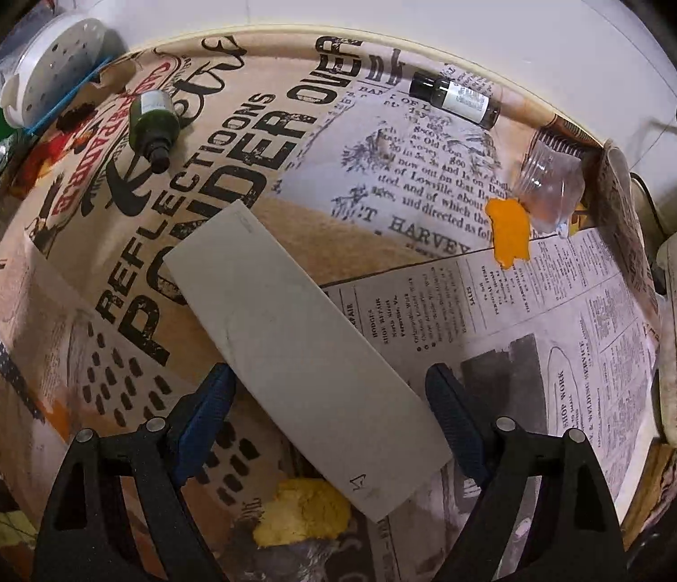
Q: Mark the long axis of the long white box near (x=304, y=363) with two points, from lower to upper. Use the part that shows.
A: (x=421, y=488) and (x=200, y=225)
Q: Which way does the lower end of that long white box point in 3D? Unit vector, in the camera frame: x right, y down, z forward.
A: x=0.66, y=0.73, z=-0.19
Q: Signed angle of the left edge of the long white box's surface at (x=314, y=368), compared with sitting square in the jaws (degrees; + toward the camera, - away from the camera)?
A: 2
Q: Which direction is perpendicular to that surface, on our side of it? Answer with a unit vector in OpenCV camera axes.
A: x=0.08, y=-0.32, z=-0.95
